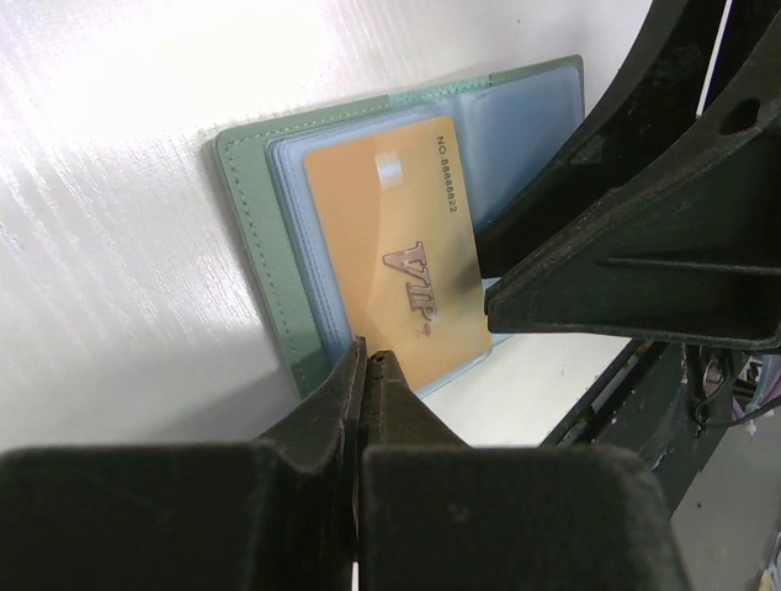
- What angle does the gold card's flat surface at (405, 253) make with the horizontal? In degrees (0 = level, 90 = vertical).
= 5°
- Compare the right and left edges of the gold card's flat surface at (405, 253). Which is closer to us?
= The left edge
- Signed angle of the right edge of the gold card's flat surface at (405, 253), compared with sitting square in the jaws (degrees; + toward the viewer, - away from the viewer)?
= -34
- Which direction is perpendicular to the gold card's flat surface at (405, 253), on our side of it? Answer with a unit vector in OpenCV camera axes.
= (0.54, 0.14, -0.83)
